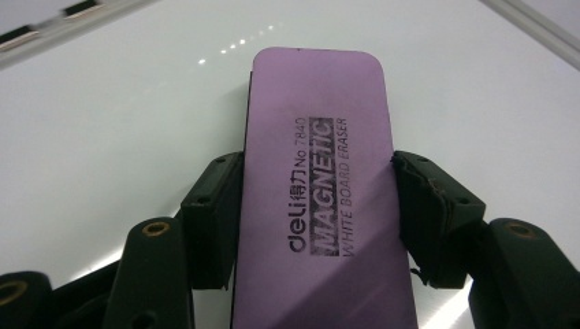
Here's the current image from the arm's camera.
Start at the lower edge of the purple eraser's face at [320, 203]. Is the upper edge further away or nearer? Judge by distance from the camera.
further away
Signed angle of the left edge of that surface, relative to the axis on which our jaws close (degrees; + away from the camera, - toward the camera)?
-3
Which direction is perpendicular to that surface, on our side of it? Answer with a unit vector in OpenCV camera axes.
(0.06, -0.37, -0.93)
